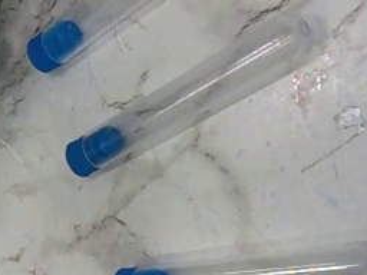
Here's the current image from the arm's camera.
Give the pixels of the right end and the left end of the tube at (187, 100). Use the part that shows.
(322, 22) and (70, 167)
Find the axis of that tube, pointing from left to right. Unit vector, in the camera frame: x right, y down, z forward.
x=0.81, y=-0.40, z=-0.43
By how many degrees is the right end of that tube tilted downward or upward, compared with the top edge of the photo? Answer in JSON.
{"direction": "up", "degrees": 30}
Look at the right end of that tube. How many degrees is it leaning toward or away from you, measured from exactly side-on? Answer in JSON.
{"direction": "toward", "degrees": 25}
